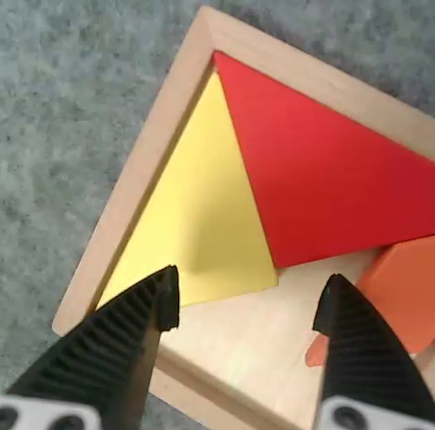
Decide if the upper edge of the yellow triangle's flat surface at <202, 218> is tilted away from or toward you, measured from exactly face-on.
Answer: Toward
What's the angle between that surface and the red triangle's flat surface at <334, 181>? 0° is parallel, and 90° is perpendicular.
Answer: 0 degrees
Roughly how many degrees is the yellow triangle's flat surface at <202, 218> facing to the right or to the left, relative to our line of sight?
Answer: Left by 16 degrees
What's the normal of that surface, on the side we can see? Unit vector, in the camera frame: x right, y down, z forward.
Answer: x=-0.23, y=0.15, z=-0.96
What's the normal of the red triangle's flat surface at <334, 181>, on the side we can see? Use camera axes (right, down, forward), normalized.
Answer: x=-0.23, y=0.16, z=-0.96
